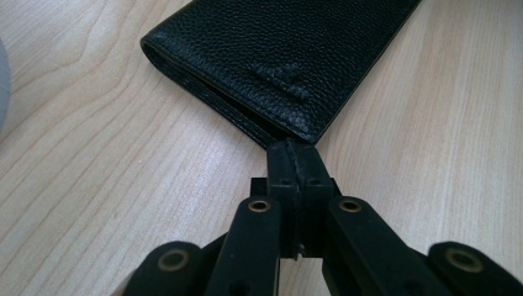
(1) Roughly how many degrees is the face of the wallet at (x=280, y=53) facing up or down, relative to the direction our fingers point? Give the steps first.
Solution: Normal (right, down, forward): [0.16, -0.39, -0.91]
Fingers: [0.00, -0.30, 0.95]
Result: 41 degrees up.
